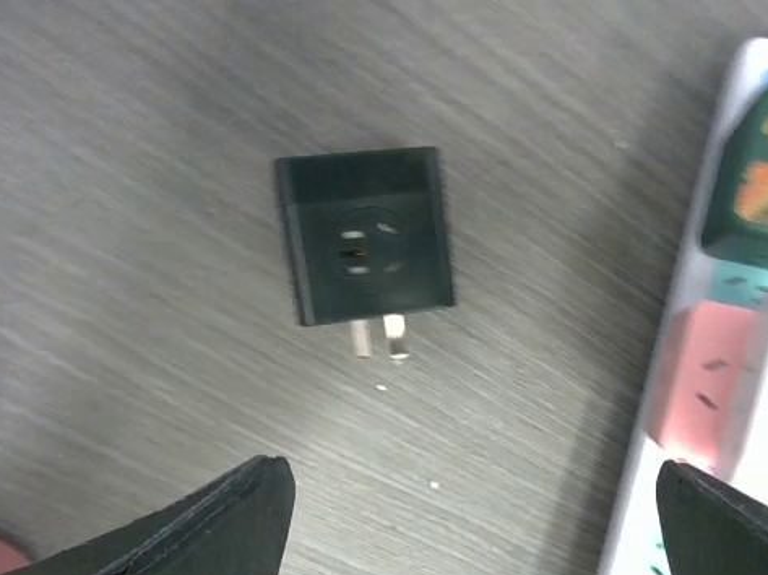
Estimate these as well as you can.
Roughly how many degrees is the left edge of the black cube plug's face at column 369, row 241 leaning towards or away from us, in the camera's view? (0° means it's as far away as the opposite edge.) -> 5° towards us
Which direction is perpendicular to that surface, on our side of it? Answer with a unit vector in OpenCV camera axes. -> x=0.11, y=0.03, z=-0.99
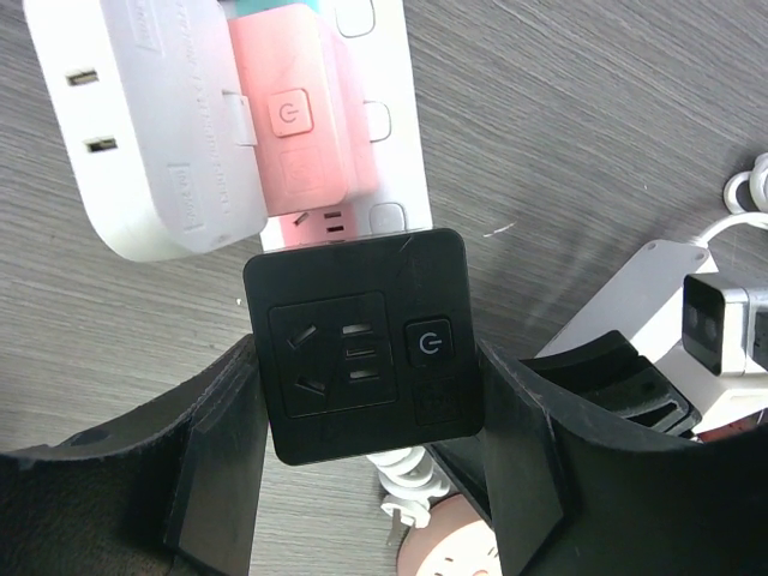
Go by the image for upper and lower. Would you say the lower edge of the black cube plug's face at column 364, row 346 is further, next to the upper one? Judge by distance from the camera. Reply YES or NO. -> YES
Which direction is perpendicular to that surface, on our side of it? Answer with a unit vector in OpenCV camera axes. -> x=0.06, y=0.14, z=-0.99
